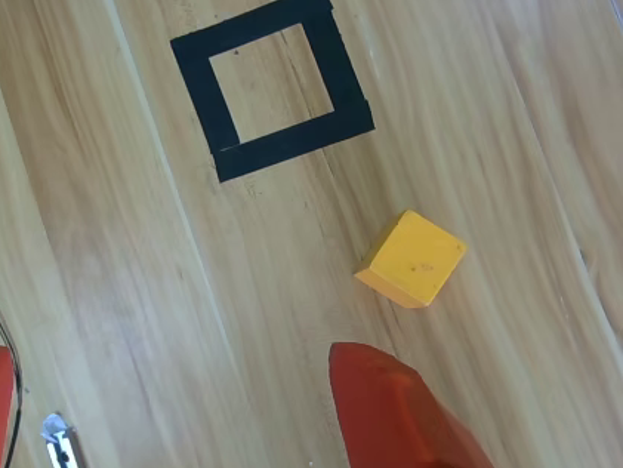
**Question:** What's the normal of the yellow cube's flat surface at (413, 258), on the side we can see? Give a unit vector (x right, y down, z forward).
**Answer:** x=0.14, y=-0.19, z=-0.97

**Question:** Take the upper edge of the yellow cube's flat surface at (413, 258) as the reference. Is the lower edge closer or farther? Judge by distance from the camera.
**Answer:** Closer

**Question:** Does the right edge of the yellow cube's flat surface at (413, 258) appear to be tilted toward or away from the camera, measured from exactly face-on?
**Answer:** Away from the camera

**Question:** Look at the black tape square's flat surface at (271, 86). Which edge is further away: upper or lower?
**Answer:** The upper edge

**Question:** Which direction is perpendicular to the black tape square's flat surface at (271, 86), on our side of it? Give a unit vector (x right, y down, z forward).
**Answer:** x=0.14, y=-0.19, z=-0.97

